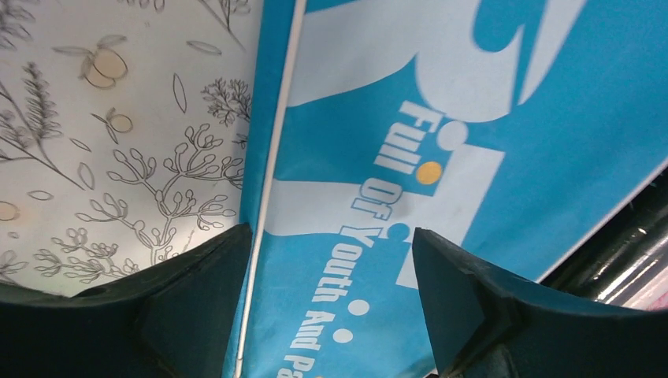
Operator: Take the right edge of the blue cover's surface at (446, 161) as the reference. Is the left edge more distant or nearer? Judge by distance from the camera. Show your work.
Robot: Normal (right, down, forward): (0.13, 0.51, -0.85)
Result: Nearer
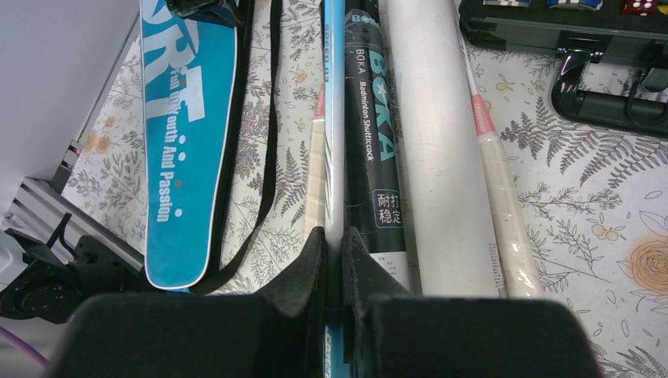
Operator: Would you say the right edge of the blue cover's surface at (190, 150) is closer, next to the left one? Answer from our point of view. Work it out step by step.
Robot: Normal (right, down, forward): (-0.36, -0.21, -0.91)
Result: Yes
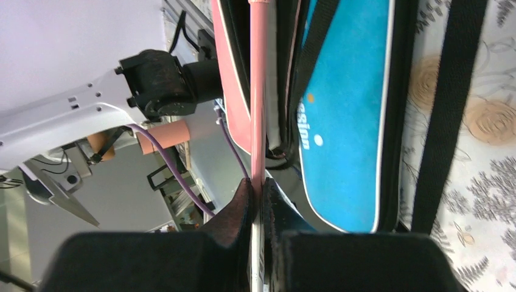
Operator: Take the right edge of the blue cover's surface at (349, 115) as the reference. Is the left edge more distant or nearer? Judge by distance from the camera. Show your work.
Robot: Normal (right, down, forward): (-0.80, 0.31, -0.51)
Result: More distant
